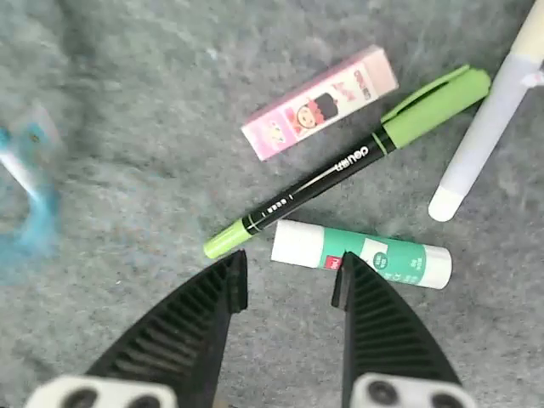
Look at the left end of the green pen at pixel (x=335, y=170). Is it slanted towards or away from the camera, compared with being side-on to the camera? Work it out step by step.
Ends: left (x=205, y=255); right (x=486, y=73)
Axis, right to left (right, down, forward): [-0.79, 0.52, 0.31]
Result: Away.

